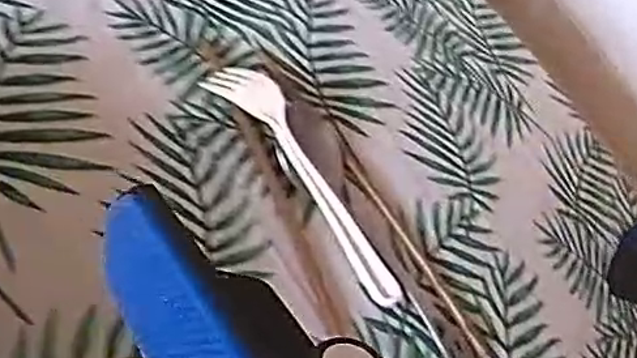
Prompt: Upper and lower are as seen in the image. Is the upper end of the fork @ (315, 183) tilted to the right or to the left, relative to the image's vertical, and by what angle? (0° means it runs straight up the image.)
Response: 33° to the left

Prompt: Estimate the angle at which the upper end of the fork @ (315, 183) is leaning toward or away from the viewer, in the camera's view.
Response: 0°

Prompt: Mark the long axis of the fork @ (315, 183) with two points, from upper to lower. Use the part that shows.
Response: (229, 57) and (393, 312)

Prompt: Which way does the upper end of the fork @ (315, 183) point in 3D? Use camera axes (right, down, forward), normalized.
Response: (-0.58, -0.81, 0.00)

